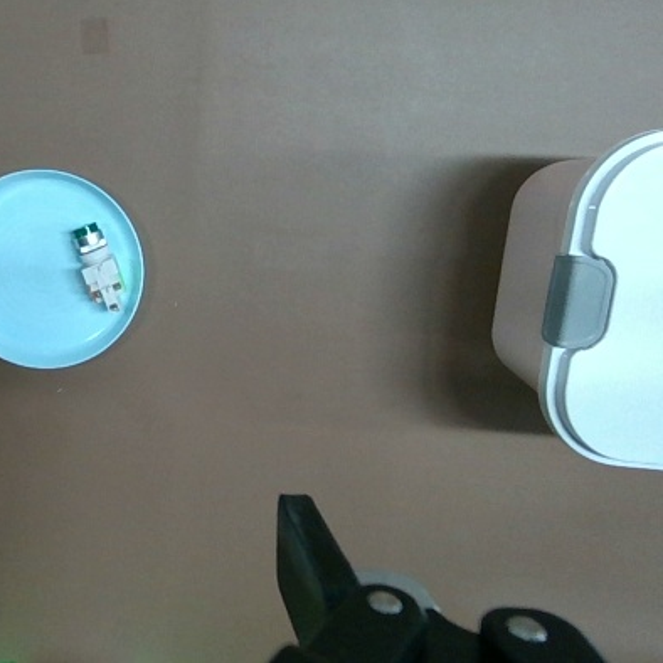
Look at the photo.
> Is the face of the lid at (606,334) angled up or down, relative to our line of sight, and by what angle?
16° down
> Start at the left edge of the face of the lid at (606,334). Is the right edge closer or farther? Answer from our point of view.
farther
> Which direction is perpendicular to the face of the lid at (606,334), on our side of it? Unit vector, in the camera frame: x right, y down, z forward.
(0.24, 0.25, -0.94)
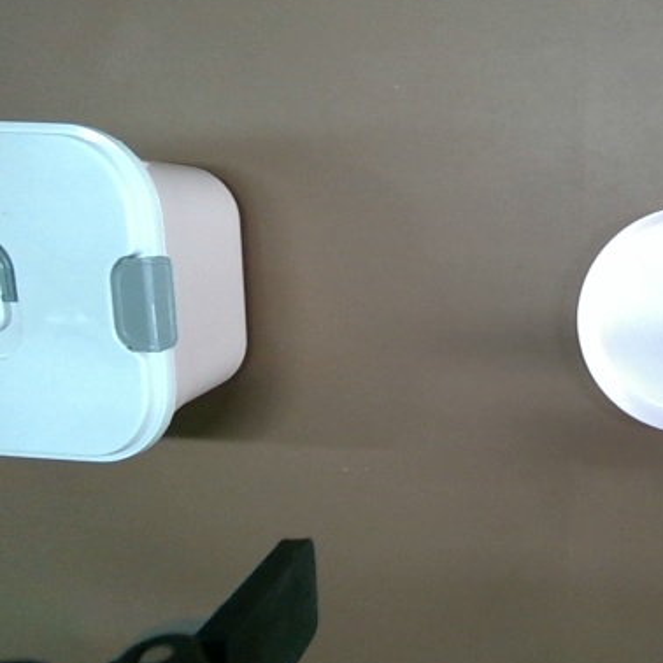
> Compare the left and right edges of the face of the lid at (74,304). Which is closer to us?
right
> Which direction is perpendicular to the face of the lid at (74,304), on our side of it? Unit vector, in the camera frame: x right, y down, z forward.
(-0.47, 0.19, -0.86)
